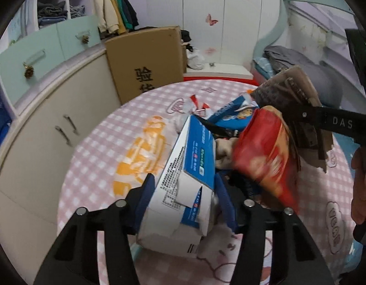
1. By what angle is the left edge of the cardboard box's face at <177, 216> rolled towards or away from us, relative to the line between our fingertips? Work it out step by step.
Normal (right, down, forward): [0.50, -0.30, -0.81]
Line between the fingertips: [1.00, 0.01, 0.00]
Result: 30 deg towards
